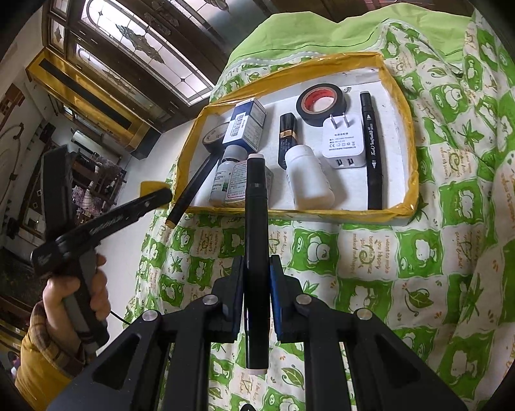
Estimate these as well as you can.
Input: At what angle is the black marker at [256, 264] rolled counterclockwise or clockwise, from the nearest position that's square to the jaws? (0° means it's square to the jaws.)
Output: 1° counterclockwise
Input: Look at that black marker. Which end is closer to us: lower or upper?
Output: the lower end
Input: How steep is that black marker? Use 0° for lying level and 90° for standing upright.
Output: 1°
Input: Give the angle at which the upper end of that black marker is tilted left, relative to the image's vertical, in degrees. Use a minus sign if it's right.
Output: 1
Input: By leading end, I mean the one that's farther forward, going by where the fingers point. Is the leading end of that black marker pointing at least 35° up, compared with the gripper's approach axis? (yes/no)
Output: yes
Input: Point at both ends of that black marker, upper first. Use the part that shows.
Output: [255, 154] and [257, 372]
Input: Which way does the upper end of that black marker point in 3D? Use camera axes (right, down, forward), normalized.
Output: x=-0.01, y=-0.90, z=0.44
